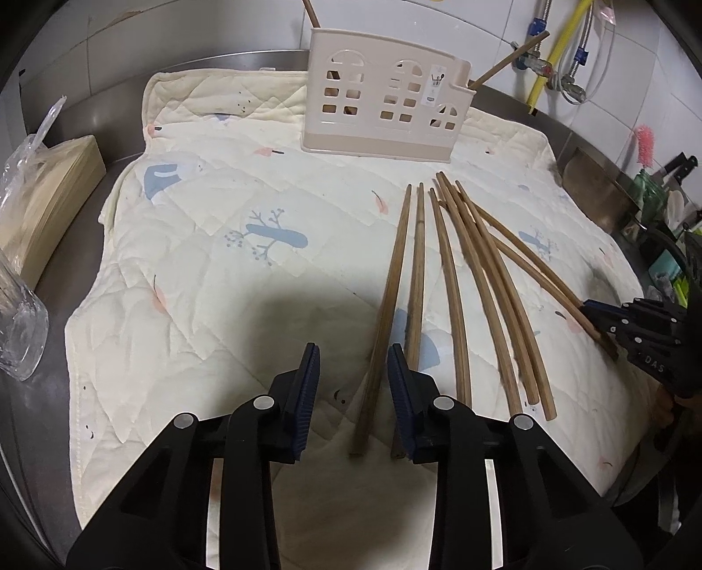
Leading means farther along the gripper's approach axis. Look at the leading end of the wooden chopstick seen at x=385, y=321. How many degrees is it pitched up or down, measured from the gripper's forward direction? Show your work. Ends: upper x=408, y=184; lower x=355, y=456
Axis, lower to upper (right, down, forward): [0.23, -0.75, 0.62]
Fingers: [0.00, -0.27, 0.96]
Result: Up by 35 degrees.
